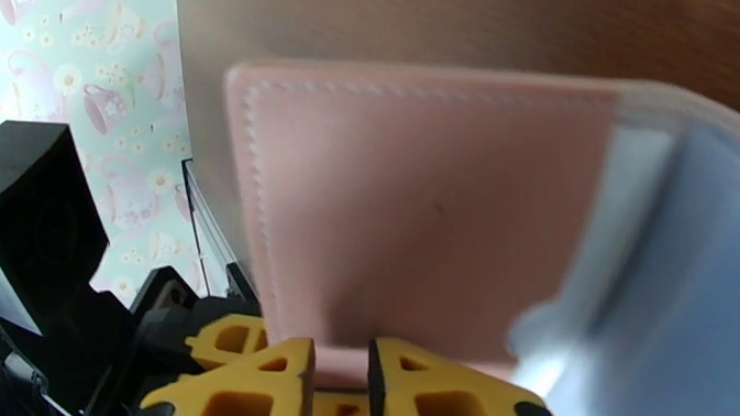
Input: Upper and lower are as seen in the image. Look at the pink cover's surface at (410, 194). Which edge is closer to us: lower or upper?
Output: The upper edge.
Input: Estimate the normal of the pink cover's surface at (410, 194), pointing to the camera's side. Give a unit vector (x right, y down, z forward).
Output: x=-0.09, y=0.58, z=-0.81
